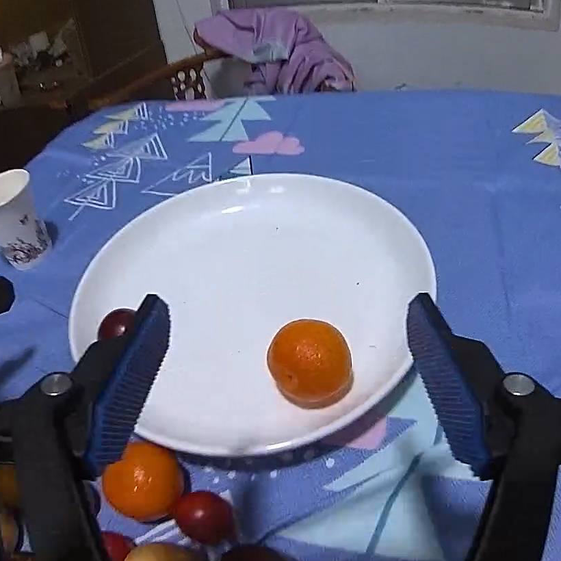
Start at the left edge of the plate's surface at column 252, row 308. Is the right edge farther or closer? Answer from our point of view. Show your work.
Normal (right, down, forward): x=-0.15, y=-0.68, z=-0.72
Result: closer

